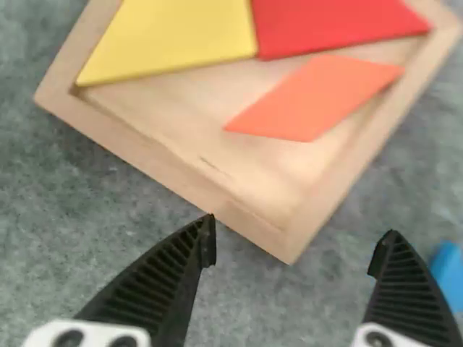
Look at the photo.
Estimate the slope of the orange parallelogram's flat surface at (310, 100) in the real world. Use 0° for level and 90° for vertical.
5°.
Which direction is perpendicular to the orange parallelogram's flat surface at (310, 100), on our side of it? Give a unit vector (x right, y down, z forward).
(0.00, 0.23, -0.97)
